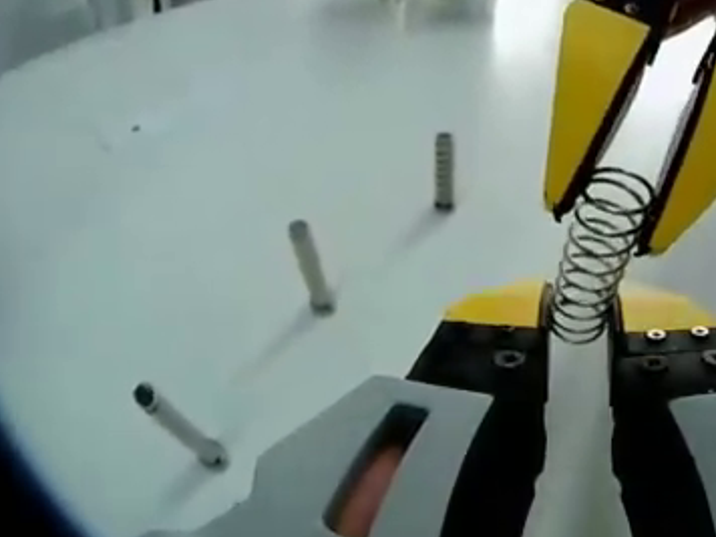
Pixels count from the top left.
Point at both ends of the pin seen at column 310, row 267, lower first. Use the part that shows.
column 327, row 314 and column 296, row 220
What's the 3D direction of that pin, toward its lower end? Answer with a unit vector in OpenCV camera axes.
(0.14, 0.71, 0.69)
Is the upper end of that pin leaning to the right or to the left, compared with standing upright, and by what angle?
To the right by 1°
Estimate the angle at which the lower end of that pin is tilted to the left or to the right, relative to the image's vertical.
To the right by 18°
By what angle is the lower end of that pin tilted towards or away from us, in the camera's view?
Away from us by 43°
